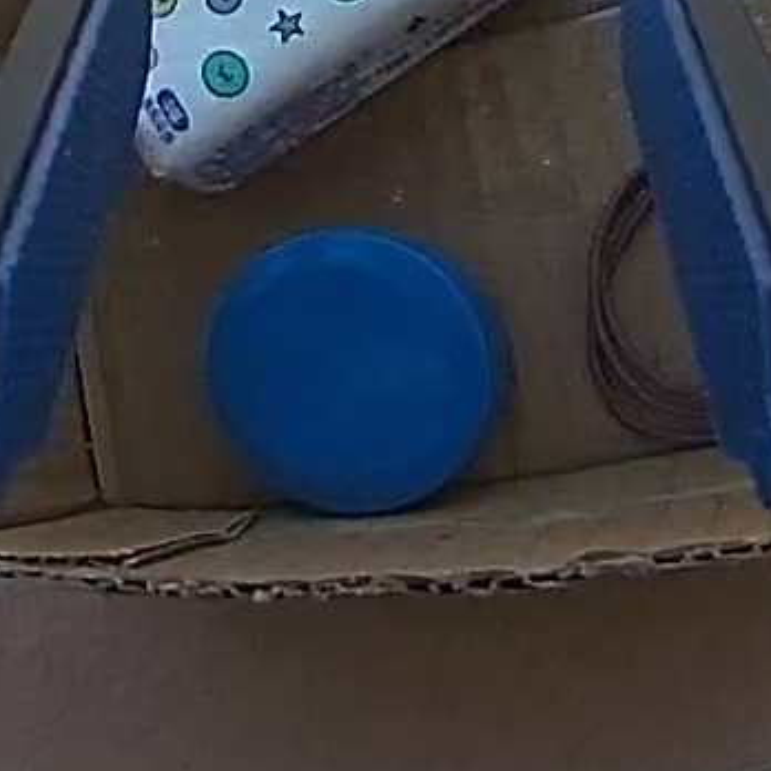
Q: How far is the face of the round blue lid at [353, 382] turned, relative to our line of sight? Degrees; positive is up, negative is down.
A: -7
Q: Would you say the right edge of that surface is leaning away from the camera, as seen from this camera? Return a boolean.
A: False
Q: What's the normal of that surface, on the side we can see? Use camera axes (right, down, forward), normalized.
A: x=-0.28, y=0.12, z=-0.95
